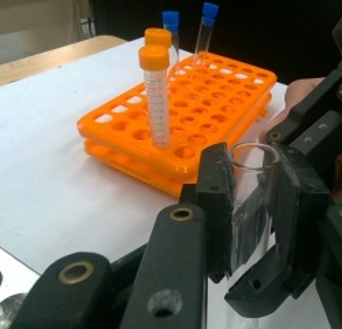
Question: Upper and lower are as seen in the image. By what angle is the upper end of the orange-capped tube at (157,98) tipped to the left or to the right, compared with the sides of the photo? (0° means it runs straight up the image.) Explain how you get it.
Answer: Ends: upper (153,45); lower (161,147)
Result: 4 degrees left

